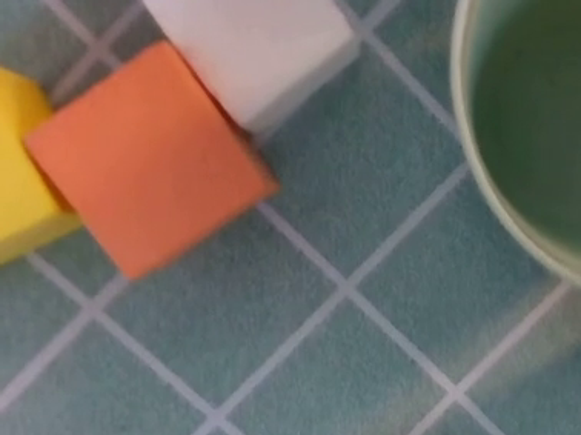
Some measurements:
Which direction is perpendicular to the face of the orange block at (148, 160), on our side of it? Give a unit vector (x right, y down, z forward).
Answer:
x=-0.09, y=-0.02, z=-1.00
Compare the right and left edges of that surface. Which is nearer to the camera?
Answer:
Right
